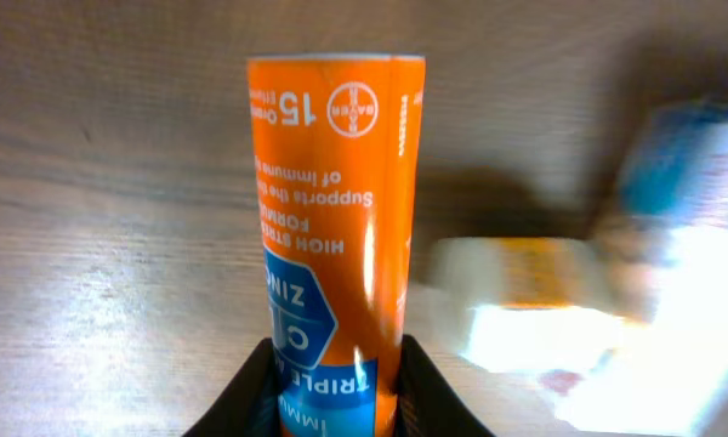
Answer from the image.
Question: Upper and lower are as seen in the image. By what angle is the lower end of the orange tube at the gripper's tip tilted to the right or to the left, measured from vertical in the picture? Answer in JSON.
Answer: {"direction": "none", "degrees": 0}

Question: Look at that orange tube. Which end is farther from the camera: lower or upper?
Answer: lower

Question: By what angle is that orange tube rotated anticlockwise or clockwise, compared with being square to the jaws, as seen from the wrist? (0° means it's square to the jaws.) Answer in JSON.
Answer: {"direction": "anticlockwise", "degrees": 1}

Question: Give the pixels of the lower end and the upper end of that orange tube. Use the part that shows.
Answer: x=336, y=436 and x=334, y=55

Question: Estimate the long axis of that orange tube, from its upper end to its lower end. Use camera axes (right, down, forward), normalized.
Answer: (-0.02, 0.95, 0.32)

